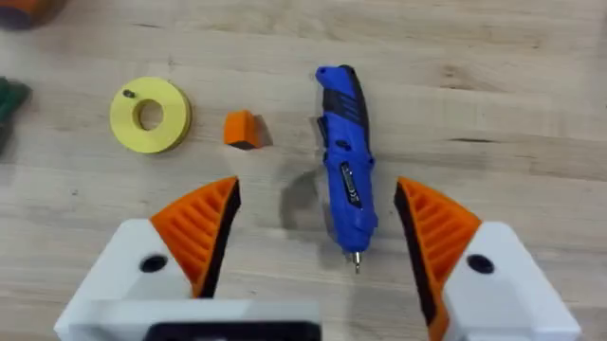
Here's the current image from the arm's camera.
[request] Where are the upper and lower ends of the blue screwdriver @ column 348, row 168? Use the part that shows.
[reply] column 339, row 64 and column 356, row 273
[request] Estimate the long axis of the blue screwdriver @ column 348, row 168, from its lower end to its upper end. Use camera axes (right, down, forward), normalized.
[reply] [-0.07, -1.00, 0.05]
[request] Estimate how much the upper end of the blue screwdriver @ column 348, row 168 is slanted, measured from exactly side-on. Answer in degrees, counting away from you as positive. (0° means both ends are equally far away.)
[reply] 3
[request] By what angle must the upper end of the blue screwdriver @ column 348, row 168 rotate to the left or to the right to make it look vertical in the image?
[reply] Turn it 4 degrees right.
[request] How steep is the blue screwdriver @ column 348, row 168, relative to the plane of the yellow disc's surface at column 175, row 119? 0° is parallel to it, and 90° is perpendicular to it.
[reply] 2 degrees.
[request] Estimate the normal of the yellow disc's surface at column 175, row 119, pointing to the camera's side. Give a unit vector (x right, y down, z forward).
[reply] [-0.04, -0.01, -1.00]
